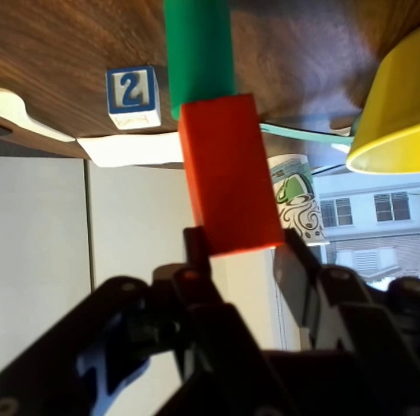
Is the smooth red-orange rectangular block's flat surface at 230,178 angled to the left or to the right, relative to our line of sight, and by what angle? 9° to the right.
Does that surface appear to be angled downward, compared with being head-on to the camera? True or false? False.
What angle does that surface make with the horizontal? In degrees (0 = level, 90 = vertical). 87°.
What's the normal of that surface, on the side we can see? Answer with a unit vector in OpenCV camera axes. (0.11, -0.18, -0.98)
